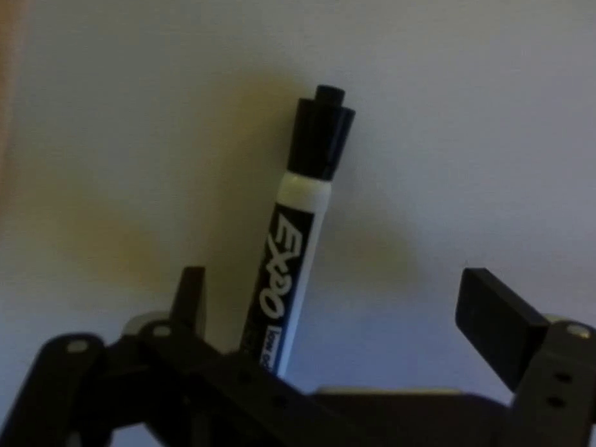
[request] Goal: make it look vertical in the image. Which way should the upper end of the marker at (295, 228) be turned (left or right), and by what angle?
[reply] turn it 14° left
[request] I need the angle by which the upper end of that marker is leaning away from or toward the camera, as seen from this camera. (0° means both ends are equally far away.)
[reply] 11° toward the camera
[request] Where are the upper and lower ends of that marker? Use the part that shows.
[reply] (330, 86) and (259, 370)
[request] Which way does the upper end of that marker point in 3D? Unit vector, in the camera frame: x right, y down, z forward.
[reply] [0.24, -0.96, -0.16]
